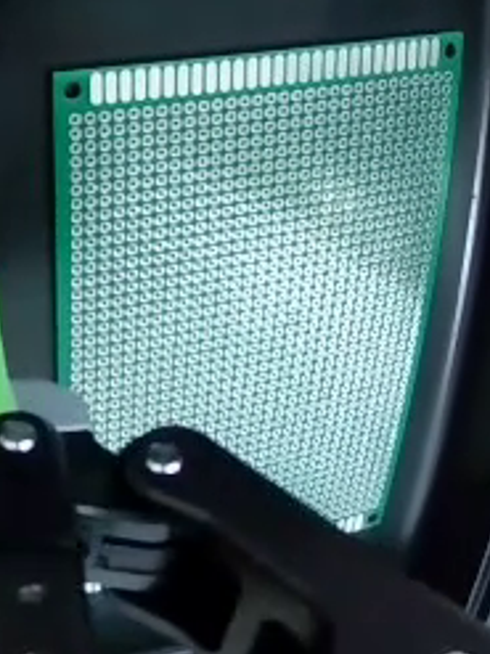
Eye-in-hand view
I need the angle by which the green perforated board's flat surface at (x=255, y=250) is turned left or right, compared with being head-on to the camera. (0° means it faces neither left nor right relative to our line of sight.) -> right by 26 degrees
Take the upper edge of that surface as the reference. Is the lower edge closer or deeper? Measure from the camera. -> deeper
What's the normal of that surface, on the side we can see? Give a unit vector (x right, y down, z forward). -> x=0.38, y=0.51, z=-0.77
